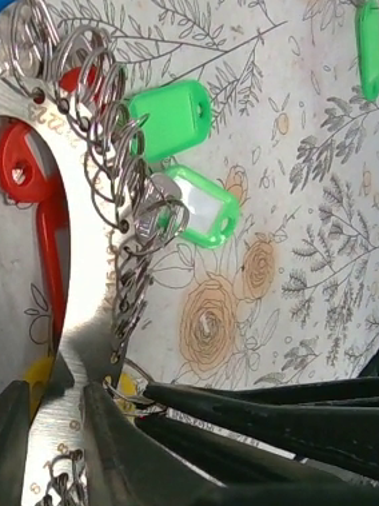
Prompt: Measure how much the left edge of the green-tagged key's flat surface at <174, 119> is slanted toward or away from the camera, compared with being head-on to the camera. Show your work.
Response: Normal (right, down, forward): (0.82, 0.04, -0.57)
Result: toward by 54 deg

